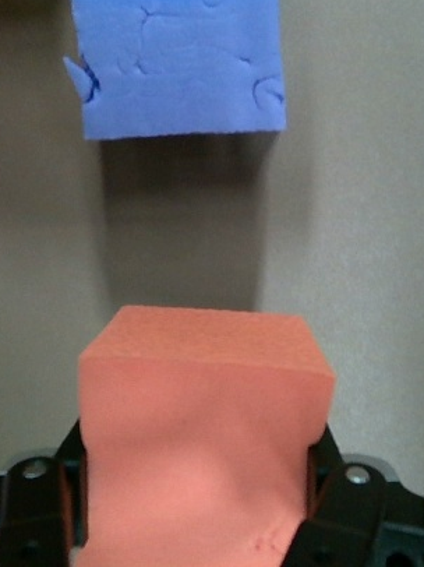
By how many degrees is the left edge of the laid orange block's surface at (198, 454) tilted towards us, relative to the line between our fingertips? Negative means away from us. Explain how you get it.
Normal (right, down, forward): (-0.02, 0.20, -0.98)
Line between the fingertips: (1.00, -0.02, -0.06)
Result: 2
